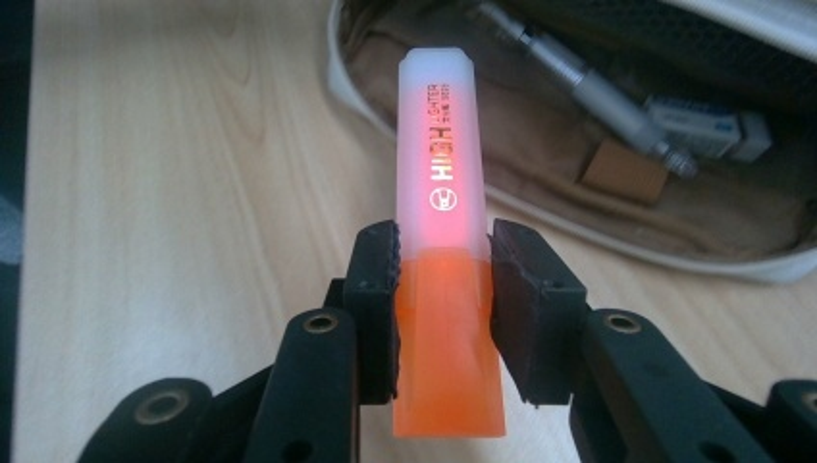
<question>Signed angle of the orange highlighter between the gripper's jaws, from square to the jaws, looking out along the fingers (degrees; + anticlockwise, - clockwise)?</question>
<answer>0</answer>
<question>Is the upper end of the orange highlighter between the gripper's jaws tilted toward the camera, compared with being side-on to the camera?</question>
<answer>No</answer>
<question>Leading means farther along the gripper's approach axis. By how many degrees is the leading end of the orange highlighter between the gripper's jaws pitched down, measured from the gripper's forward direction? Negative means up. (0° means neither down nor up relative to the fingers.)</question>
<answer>-46</answer>
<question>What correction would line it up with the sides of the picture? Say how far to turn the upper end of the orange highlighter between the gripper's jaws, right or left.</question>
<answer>Turn it 2 deg right</answer>
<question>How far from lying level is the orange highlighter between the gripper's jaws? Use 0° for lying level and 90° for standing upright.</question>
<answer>1 deg</answer>
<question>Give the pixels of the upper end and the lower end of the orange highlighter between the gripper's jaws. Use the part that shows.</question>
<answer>column 434, row 47 and column 449, row 437</answer>
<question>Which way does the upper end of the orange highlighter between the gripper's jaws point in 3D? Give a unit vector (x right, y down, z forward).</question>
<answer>[0.00, -0.89, 0.45]</answer>
